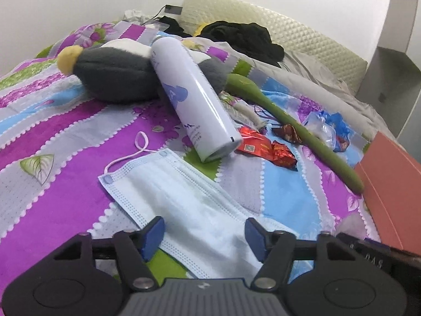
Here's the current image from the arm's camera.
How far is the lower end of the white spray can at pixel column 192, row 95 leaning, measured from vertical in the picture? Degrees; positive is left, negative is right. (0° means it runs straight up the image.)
-28
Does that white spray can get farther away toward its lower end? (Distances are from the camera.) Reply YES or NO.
NO
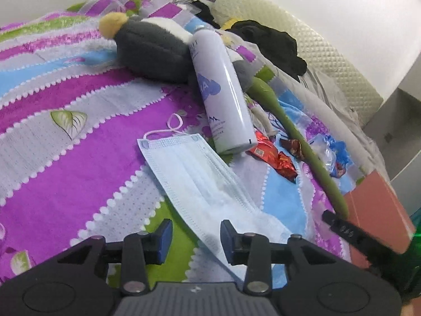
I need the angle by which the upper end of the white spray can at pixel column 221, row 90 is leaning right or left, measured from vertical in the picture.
Left by 15 degrees.
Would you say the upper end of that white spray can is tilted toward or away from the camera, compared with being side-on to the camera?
Away.
